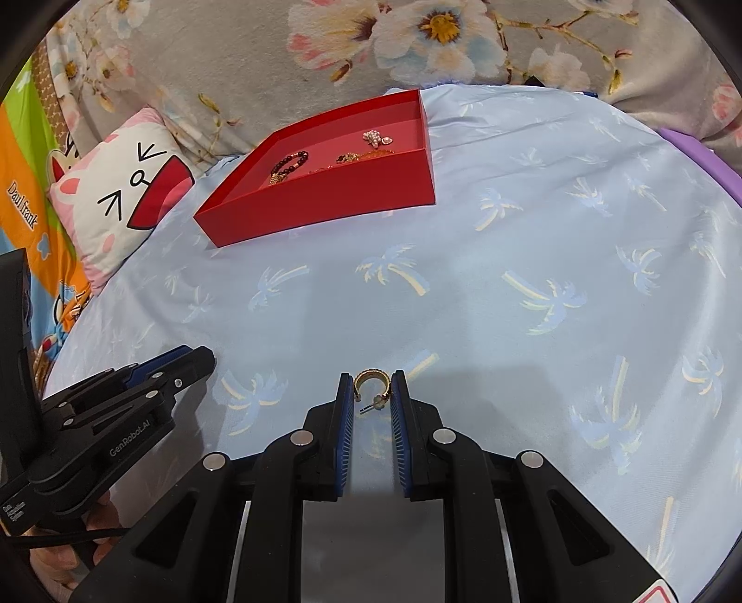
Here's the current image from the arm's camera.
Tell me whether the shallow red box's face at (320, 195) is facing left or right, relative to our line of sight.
Left.
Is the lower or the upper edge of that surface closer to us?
The upper edge.
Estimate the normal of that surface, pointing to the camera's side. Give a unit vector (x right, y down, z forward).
(-0.12, 0.80, -0.59)
